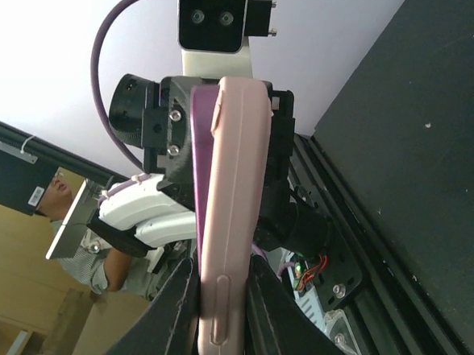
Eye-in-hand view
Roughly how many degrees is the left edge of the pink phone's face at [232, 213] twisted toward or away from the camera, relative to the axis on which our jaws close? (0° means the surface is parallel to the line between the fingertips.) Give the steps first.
Normal (right, down, forward): [0.13, 0.15, -0.98]
Line between the fingertips: [1.00, -0.01, 0.05]
Result: 4° toward

